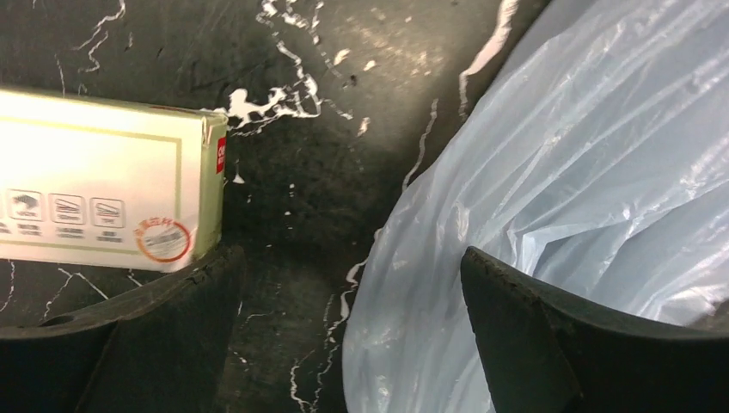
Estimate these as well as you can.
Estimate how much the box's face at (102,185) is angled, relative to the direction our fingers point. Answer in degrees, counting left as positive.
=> -9
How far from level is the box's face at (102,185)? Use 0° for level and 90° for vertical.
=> 2 deg
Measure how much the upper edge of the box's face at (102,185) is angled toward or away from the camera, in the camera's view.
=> toward the camera by 18 deg
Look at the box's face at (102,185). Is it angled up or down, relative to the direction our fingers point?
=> up
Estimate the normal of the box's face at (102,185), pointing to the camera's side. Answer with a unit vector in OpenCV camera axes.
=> x=0.15, y=0.32, z=-0.93
